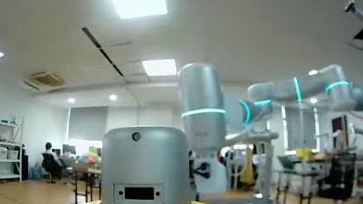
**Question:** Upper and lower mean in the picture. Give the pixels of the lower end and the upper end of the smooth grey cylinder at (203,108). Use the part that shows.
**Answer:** (207,153) and (197,62)

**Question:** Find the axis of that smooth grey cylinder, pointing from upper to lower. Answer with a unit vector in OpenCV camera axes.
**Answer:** [0.09, 0.97, -0.24]

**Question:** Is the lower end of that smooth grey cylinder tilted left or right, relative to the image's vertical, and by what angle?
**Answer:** 6 degrees right.

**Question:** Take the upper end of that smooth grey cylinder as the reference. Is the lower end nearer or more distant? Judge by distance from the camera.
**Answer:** Nearer.

